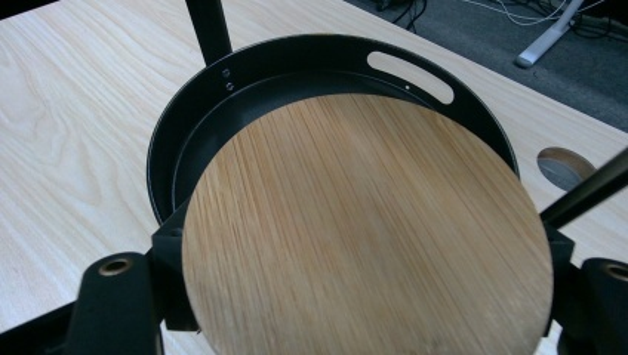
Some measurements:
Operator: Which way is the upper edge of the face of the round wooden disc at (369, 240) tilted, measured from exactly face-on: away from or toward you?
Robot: Away from me
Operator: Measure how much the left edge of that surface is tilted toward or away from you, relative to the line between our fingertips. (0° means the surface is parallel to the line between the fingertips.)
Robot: 0°
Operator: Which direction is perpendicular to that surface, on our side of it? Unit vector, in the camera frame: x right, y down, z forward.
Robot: [0.01, -0.52, -0.86]
